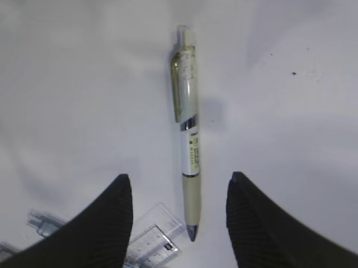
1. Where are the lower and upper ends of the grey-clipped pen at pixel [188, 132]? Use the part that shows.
[195, 241] and [181, 25]
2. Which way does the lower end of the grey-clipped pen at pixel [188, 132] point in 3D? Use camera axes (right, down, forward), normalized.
x=0.07, y=0.95, z=0.30
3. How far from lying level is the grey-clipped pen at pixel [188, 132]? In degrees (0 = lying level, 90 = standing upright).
1 degree
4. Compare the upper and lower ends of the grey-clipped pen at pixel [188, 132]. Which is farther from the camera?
the lower end
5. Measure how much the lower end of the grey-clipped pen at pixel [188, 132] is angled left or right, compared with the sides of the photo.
4 degrees right
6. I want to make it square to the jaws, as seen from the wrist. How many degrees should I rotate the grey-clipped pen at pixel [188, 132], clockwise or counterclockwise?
turn it 4 degrees clockwise
